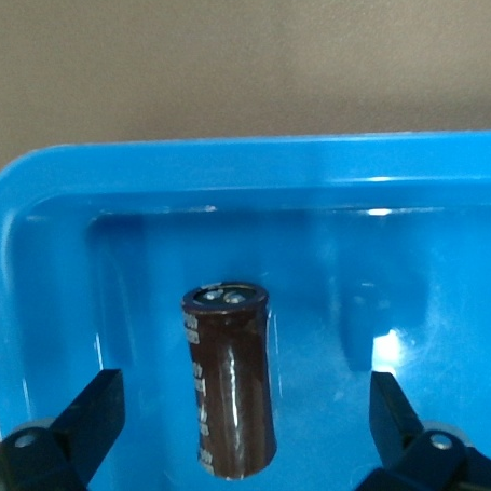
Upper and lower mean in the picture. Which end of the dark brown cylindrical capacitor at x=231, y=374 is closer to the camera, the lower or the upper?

the upper end

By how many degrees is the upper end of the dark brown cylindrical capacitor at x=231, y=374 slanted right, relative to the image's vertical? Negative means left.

-4

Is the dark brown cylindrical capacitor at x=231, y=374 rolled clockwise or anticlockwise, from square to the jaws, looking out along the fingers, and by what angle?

2° anticlockwise

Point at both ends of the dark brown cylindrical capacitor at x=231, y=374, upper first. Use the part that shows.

x=224, y=282 and x=239, y=478

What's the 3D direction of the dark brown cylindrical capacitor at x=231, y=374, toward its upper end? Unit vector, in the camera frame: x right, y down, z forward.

[-0.06, -0.97, -0.22]

